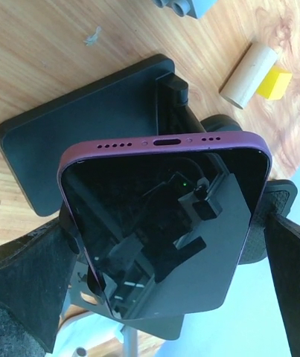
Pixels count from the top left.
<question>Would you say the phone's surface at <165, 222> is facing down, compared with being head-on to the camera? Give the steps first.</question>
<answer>Normal (right, down, forward): (0.06, 0.60, -0.80)
Result: Yes</answer>
